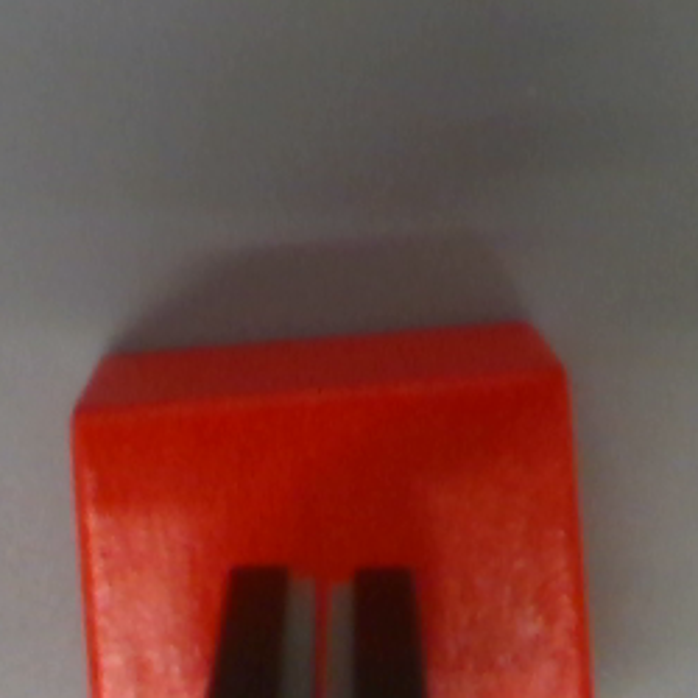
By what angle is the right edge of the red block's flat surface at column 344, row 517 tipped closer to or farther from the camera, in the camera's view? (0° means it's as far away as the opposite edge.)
2 degrees farther.

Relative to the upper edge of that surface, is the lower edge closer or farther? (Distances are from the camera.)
Farther.

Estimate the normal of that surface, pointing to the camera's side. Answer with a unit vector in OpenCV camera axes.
[0.04, 0.19, -0.98]

